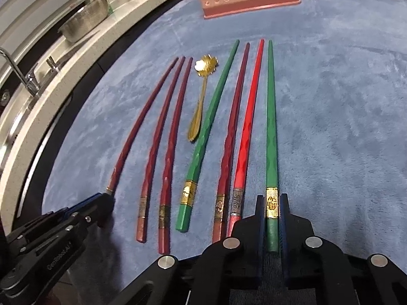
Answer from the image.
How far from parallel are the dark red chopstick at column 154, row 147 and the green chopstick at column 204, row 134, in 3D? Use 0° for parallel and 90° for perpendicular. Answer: 9 degrees
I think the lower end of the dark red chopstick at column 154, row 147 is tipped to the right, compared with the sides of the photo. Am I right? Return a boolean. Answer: false
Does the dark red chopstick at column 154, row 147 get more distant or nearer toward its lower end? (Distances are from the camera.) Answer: nearer
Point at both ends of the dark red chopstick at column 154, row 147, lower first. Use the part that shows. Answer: column 140, row 242 and column 183, row 56
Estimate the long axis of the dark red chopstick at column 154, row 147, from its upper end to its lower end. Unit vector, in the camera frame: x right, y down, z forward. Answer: x=-0.09, y=0.86, z=-0.51
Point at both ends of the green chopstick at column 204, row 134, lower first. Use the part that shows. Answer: column 180, row 231 and column 238, row 39
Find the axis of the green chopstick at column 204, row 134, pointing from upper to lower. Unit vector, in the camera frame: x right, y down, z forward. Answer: x=-0.24, y=0.86, z=-0.45
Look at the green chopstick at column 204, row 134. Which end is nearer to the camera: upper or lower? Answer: lower
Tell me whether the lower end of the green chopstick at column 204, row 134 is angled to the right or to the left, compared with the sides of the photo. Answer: left
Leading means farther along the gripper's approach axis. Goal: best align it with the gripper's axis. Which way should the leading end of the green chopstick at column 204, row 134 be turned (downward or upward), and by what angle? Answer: turn it down by 44 degrees
